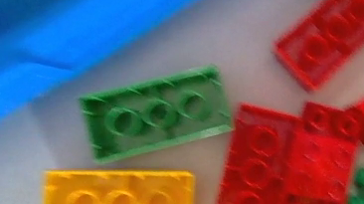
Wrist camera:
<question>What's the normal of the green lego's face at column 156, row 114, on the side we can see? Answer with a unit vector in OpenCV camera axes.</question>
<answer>(-0.14, -0.13, -0.98)</answer>
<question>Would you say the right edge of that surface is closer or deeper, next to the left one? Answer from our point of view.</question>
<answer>Closer.</answer>
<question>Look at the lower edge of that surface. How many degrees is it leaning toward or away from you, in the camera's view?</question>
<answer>6 deg toward.</answer>
